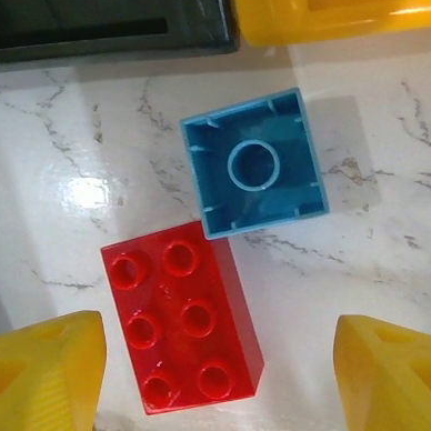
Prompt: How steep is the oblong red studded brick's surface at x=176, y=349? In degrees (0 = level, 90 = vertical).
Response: 2 degrees

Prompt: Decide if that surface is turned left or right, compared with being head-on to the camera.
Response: left

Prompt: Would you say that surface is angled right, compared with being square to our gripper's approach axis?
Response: no

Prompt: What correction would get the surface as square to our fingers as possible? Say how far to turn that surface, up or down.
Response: turn it 27 degrees down

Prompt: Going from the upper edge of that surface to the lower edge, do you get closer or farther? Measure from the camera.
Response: farther

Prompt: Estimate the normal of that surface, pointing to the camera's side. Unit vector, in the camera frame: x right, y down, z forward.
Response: [-0.23, 0.07, -0.97]

